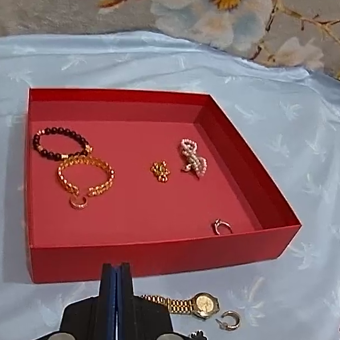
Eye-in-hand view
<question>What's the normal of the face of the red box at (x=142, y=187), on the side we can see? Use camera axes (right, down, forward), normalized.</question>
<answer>(0.25, -0.74, -0.62)</answer>
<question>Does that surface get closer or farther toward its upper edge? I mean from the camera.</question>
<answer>Farther.</answer>
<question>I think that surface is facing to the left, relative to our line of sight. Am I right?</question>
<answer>No.</answer>
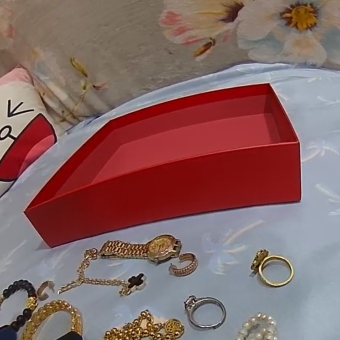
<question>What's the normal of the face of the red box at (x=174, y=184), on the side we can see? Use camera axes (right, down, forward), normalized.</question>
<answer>(-0.18, 0.47, -0.86)</answer>
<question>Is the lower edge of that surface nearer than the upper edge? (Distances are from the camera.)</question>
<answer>No.</answer>
